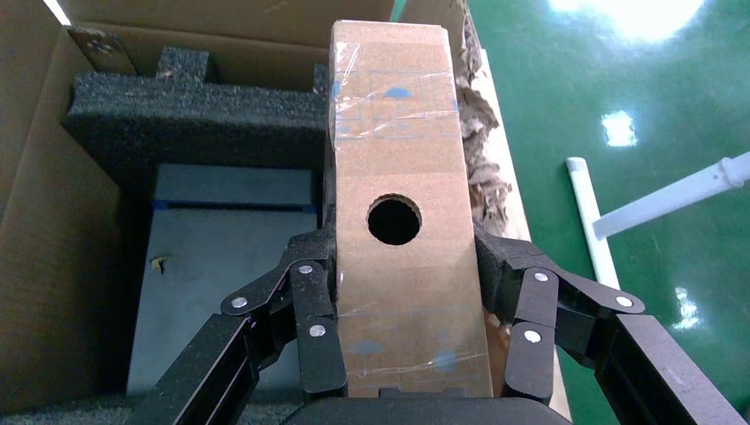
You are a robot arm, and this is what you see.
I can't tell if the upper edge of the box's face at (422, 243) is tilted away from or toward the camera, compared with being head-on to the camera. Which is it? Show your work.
Normal (right, down, forward): x=0.08, y=-0.30, z=-0.95
Result: away
